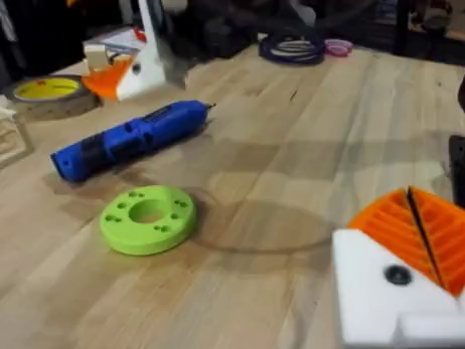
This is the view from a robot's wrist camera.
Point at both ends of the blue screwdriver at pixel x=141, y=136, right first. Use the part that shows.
x=215, y=106 and x=56, y=170
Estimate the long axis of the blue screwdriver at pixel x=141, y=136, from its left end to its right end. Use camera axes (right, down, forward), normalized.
x=0.77, y=-0.44, z=0.46
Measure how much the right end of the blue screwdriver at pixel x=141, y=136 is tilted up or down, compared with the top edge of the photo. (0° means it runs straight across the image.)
22° up.
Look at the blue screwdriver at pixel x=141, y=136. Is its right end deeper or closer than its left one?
Deeper.
